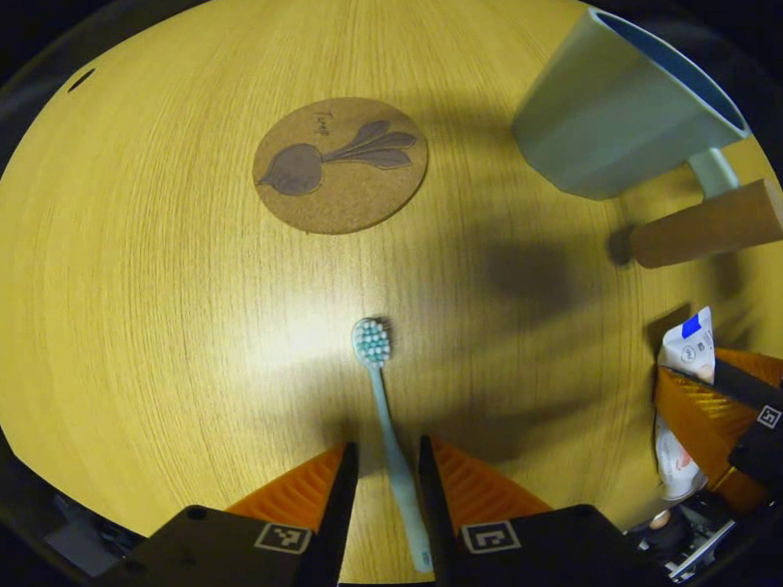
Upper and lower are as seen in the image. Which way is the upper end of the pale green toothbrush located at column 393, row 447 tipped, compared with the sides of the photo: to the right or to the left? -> left
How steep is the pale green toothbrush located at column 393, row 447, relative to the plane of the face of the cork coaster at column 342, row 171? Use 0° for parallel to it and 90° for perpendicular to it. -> 2°
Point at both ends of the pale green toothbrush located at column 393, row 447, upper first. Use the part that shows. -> column 363, row 318 and column 427, row 572
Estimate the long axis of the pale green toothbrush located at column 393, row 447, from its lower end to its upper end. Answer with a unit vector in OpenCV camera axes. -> x=-0.18, y=-0.98, z=0.08
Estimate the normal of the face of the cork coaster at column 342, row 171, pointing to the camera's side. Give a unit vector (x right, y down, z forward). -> x=0.02, y=-0.04, z=-1.00
